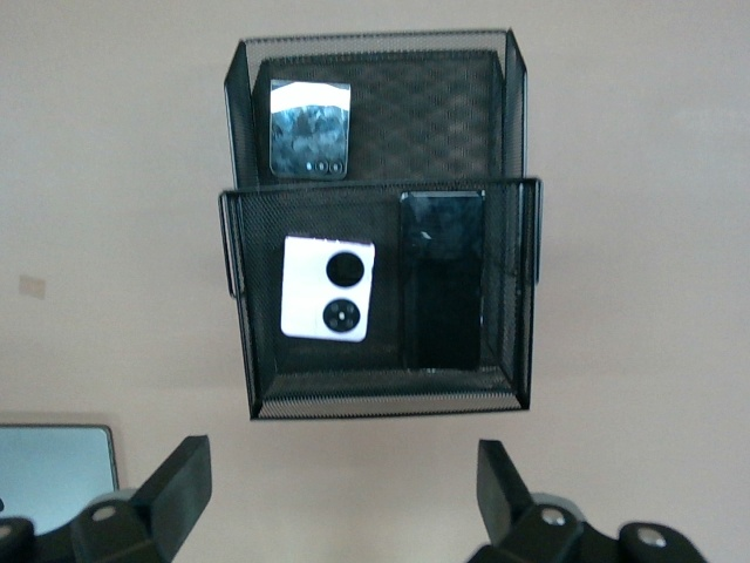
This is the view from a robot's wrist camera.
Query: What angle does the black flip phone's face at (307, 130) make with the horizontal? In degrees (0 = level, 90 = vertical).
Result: 1 degree.
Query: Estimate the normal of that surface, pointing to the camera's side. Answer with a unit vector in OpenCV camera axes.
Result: [-0.02, 0.21, -0.98]
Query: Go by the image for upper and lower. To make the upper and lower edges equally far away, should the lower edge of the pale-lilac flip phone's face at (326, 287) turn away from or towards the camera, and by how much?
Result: Turn it towards the camera by 11 degrees.
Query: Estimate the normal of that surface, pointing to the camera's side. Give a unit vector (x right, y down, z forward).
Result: [0.01, 0.18, -0.98]
